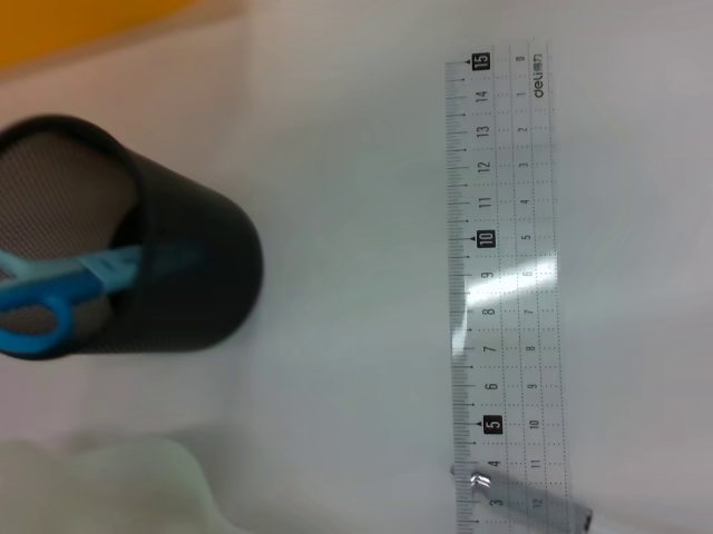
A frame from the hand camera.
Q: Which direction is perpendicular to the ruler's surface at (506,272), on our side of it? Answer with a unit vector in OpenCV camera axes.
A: (-0.24, -0.11, -0.96)
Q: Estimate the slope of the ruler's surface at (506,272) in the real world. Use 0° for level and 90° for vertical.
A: 0 deg.
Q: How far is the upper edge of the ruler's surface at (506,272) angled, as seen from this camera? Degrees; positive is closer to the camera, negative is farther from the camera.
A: -6
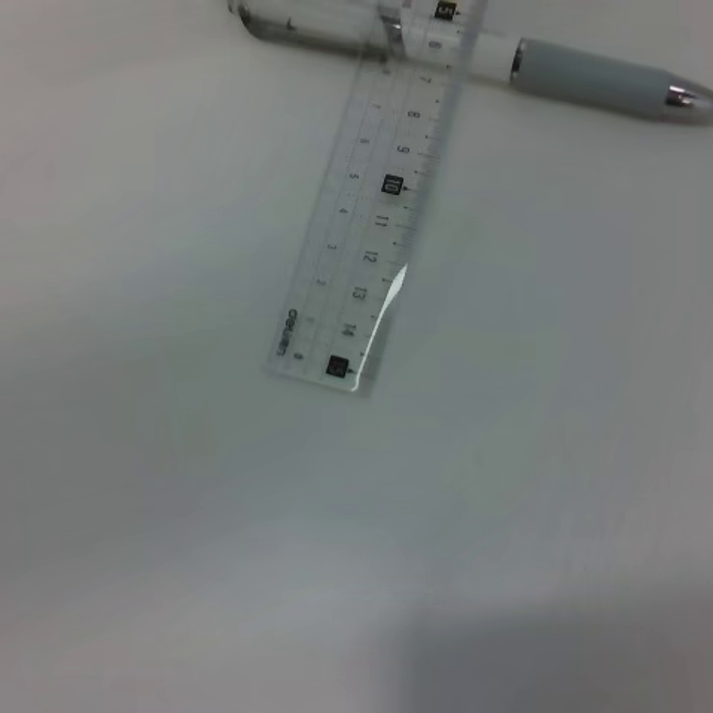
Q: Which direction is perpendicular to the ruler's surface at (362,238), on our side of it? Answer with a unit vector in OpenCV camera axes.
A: (-0.12, -0.29, -0.95)
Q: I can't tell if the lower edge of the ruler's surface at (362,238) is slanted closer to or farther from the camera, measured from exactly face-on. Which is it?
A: Closer.
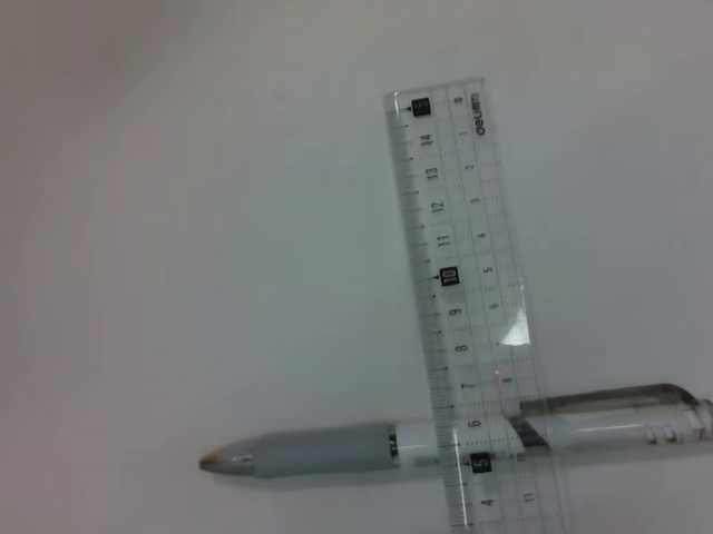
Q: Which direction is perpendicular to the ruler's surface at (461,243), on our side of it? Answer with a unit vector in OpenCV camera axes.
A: (-0.08, -0.06, -0.99)
